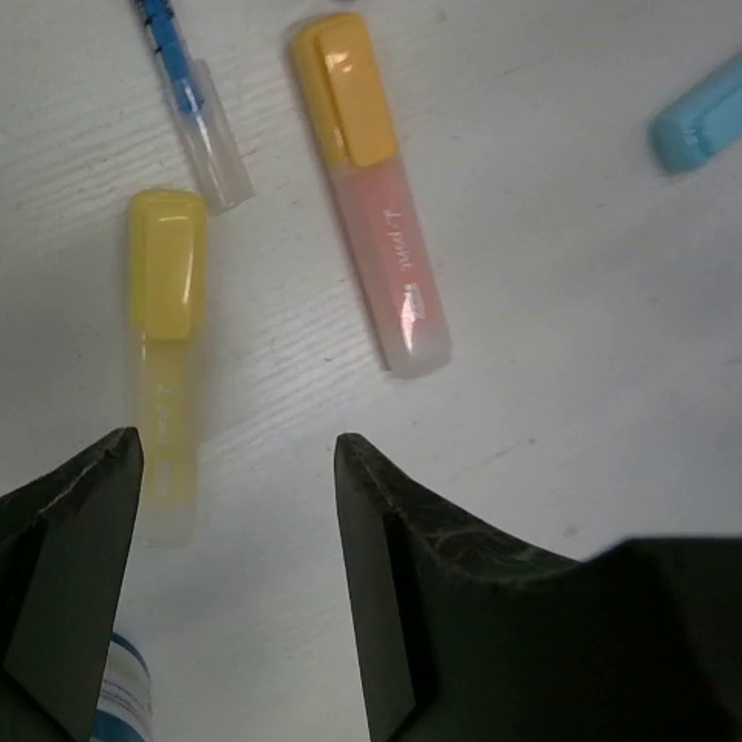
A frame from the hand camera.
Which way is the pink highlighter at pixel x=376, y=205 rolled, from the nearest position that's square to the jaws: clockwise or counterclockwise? counterclockwise
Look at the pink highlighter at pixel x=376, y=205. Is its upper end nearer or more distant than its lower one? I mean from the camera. nearer
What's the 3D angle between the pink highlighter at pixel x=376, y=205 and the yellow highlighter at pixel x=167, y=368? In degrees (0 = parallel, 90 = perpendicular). 23°
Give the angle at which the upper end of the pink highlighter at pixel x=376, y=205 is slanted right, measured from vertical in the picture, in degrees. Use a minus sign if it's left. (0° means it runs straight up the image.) -16
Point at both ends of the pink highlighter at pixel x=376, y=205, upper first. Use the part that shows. x=321, y=17 and x=424, y=374
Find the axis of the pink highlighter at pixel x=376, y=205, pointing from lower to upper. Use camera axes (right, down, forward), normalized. x=-0.28, y=-0.88, z=-0.39
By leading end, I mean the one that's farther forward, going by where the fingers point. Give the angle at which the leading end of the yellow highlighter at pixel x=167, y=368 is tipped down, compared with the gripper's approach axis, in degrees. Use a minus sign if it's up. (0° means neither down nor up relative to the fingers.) -62
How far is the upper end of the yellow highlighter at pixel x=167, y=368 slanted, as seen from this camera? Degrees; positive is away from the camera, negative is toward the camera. -24
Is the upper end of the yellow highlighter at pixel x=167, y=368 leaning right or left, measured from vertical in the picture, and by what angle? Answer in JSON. {"direction": "left", "degrees": 1}
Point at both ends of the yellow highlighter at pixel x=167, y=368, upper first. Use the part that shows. x=165, y=189 and x=169, y=546
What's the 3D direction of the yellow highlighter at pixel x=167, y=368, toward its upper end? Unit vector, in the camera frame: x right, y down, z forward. x=0.11, y=-0.93, z=-0.36
